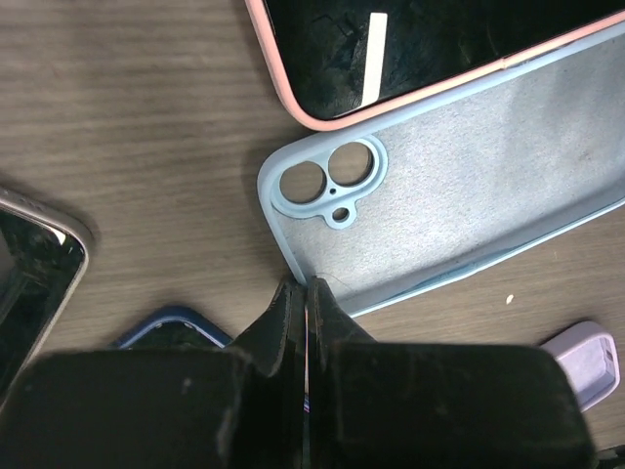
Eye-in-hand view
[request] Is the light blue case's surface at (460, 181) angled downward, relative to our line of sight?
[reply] yes
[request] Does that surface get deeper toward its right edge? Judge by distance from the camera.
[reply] yes
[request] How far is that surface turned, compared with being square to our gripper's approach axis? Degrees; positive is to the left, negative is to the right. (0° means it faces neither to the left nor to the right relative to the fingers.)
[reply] -12
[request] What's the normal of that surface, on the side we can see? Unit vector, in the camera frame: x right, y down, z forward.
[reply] x=0.21, y=0.52, z=-0.83
